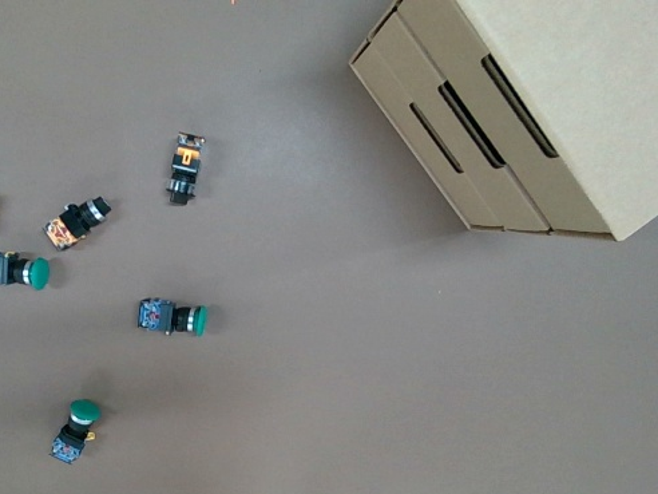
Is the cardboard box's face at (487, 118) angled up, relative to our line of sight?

No.

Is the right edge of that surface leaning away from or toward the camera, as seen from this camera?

Toward.

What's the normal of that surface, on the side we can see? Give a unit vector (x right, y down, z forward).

[-0.77, 0.63, -0.10]

